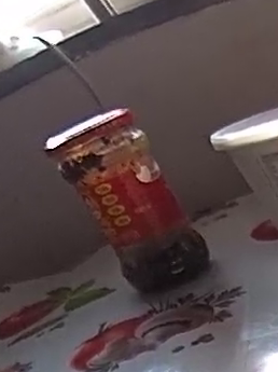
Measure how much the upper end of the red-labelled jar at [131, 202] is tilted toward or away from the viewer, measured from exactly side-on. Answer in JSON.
{"direction": "toward", "degrees": 11}
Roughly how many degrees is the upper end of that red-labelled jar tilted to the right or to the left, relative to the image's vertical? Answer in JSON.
{"direction": "left", "degrees": 31}
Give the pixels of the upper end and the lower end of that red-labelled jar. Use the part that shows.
[81, 121] and [177, 285]
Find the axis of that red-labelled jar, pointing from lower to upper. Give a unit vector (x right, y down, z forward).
[-0.44, -0.88, -0.17]
